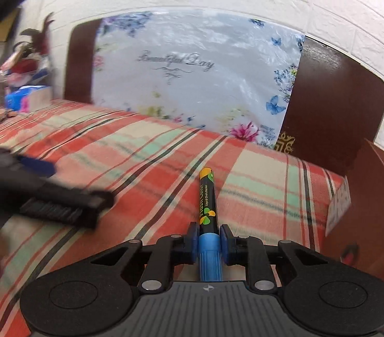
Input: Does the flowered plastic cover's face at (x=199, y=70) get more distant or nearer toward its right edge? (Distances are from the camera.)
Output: Nearer.
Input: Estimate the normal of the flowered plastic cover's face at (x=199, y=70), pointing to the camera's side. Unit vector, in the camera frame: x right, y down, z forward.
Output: (-0.36, 0.41, -0.84)
